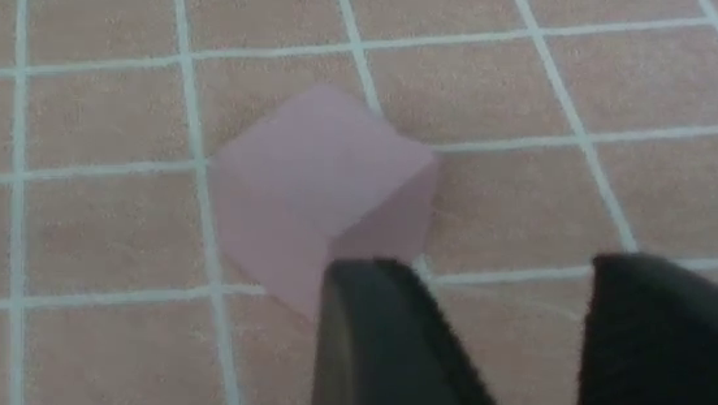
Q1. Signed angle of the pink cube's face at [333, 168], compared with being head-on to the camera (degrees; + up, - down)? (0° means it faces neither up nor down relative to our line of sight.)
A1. 41

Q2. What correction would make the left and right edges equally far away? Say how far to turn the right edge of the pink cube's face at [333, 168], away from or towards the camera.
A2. Turn it 4° towards the camera.

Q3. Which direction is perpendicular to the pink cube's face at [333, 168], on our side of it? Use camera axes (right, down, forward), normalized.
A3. (0.07, -0.63, -0.77)

